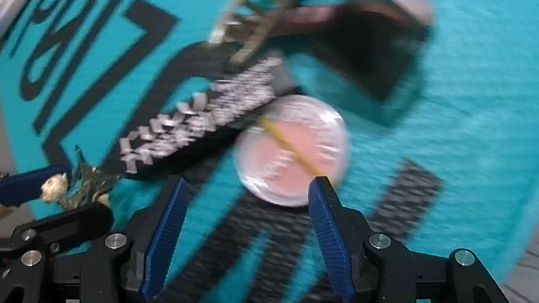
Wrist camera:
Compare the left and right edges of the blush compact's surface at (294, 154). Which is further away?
the left edge

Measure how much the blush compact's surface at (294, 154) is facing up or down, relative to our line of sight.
up by 5 degrees

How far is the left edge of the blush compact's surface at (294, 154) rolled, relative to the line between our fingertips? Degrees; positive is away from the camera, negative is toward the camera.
25

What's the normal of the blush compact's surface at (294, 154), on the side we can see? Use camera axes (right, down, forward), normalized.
(-0.36, -0.09, -0.93)

